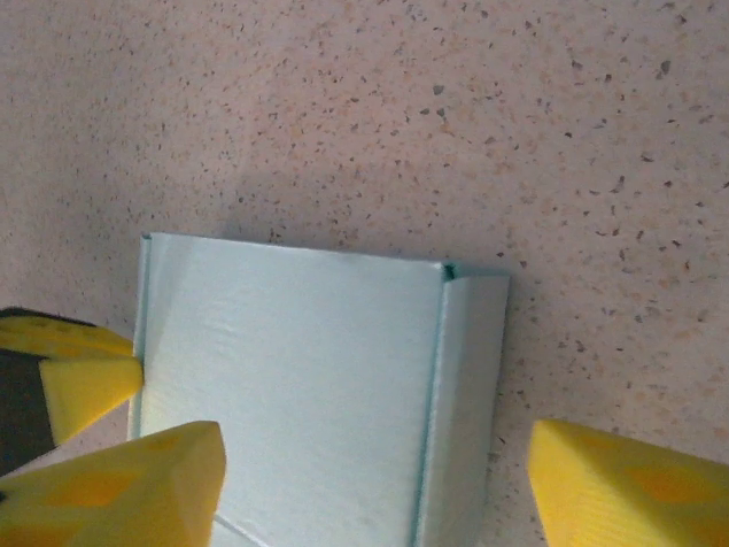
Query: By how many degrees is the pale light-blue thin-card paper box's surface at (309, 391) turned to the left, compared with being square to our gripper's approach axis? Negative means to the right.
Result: 34
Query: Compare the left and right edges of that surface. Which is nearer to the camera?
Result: The right edge
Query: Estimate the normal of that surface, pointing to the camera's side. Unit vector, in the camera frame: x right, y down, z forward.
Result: [-0.53, -0.03, -0.85]
